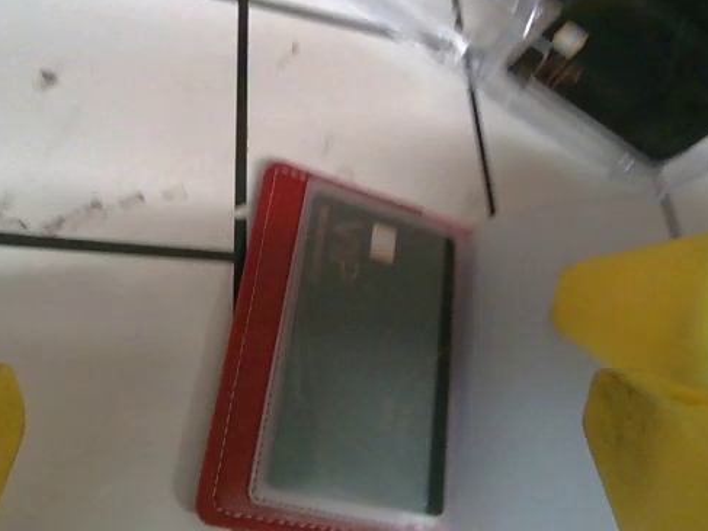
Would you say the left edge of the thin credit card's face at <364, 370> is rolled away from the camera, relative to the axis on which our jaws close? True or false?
false

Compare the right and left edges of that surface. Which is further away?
right

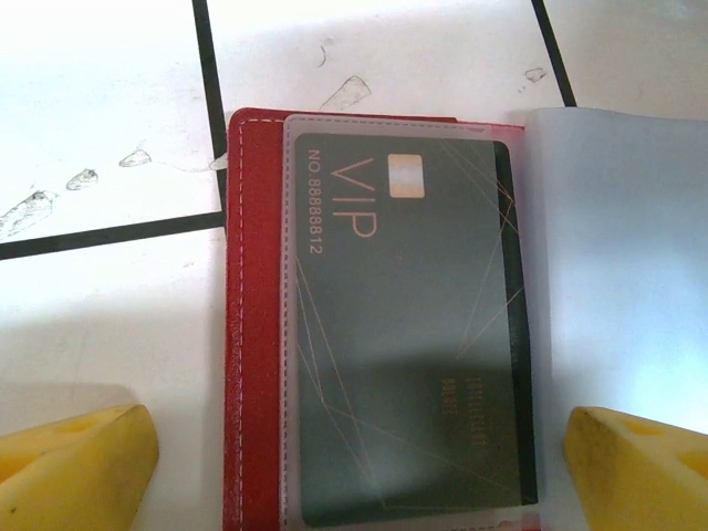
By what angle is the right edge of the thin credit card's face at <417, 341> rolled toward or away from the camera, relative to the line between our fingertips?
8 degrees away

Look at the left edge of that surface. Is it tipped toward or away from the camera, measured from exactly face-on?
toward

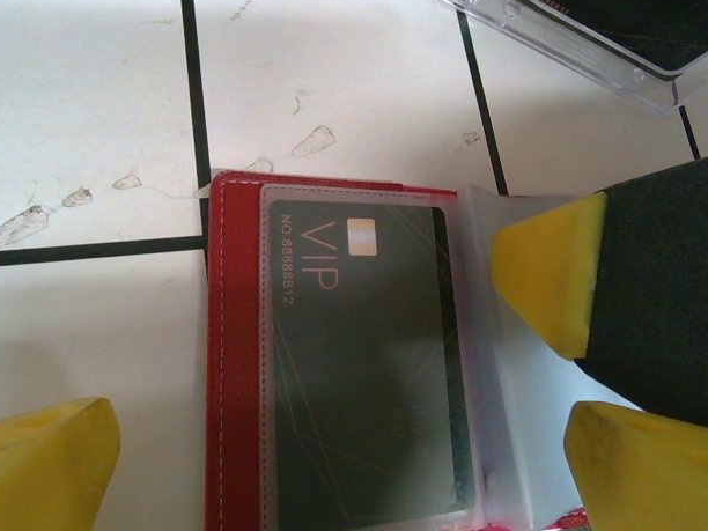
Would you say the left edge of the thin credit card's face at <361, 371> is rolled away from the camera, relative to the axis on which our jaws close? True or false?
false

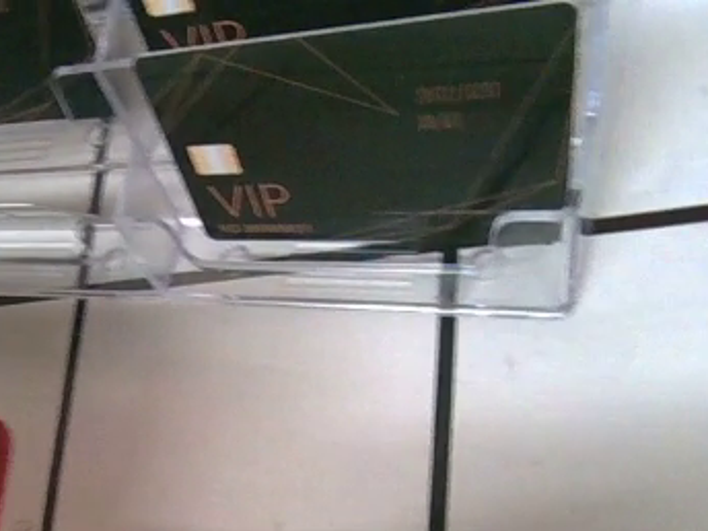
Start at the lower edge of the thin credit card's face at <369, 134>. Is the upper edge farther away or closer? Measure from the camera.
closer

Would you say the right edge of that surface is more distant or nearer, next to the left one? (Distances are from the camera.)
nearer

